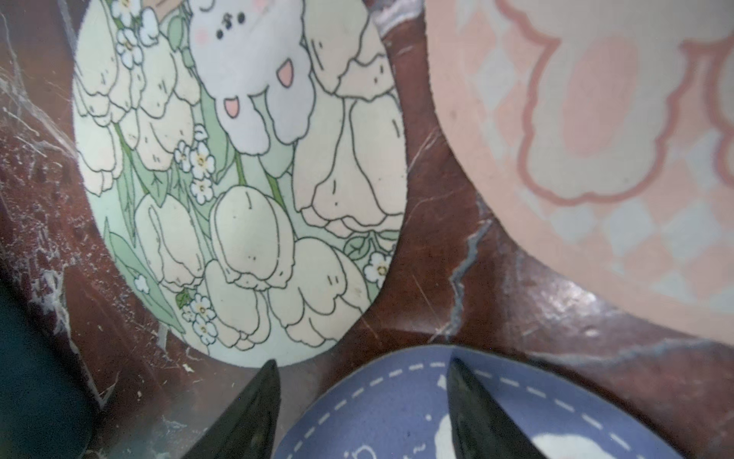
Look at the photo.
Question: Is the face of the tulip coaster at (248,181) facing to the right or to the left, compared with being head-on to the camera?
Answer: left

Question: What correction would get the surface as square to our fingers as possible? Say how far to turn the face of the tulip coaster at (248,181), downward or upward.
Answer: turn it down by 13°

